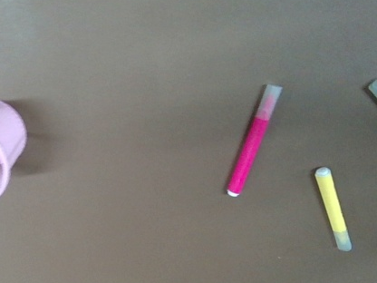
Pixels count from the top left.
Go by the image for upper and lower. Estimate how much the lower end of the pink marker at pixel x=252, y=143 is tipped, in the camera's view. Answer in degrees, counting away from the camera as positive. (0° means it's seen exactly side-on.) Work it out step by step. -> Ends: lower x=231, y=196; upper x=275, y=85
Axis, upper to lower (right, down, forward): [-0.25, 0.93, 0.29]
Result: 15
